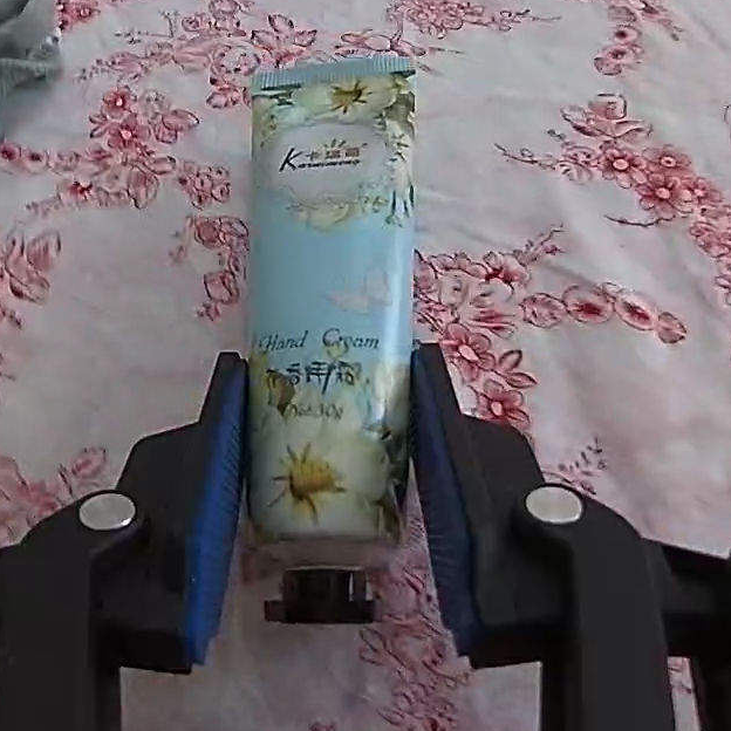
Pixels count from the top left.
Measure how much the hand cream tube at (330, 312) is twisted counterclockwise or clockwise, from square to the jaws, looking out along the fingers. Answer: 0 degrees
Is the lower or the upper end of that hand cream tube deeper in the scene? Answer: the upper end
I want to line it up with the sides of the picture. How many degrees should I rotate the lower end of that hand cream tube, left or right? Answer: 0 degrees
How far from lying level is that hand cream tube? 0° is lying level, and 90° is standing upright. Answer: 12 degrees
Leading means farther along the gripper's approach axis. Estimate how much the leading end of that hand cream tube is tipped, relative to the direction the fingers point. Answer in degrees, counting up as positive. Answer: 49
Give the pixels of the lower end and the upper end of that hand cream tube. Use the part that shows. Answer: (331, 567) and (329, 56)
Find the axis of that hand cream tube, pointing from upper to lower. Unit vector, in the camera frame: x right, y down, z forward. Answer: (0.02, 0.97, -0.23)
